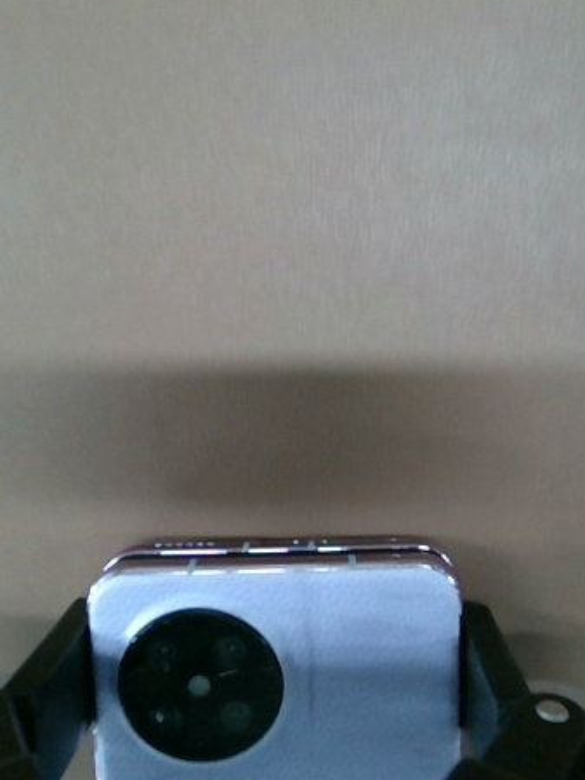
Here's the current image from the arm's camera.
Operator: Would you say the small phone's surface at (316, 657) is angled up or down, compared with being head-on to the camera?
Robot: Down
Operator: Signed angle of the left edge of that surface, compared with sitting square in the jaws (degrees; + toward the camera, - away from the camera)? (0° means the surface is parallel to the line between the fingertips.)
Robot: 3
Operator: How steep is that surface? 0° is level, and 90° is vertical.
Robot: 8 degrees
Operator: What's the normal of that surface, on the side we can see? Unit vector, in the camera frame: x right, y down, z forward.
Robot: [0.00, 0.08, -1.00]
